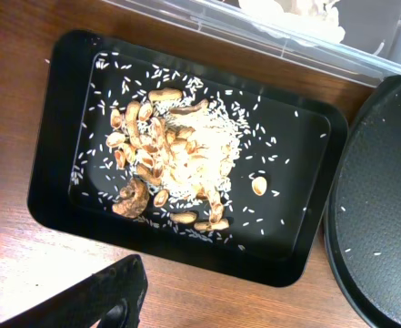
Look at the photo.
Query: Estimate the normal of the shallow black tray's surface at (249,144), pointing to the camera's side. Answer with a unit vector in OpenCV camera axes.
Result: x=-0.26, y=0.15, z=-0.95
